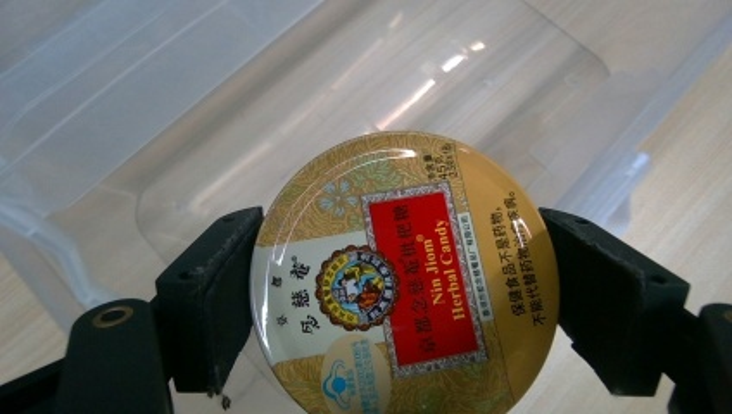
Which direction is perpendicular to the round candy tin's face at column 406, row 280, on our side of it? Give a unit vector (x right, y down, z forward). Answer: x=0.03, y=-0.11, z=-0.99
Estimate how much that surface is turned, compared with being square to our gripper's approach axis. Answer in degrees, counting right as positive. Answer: 2
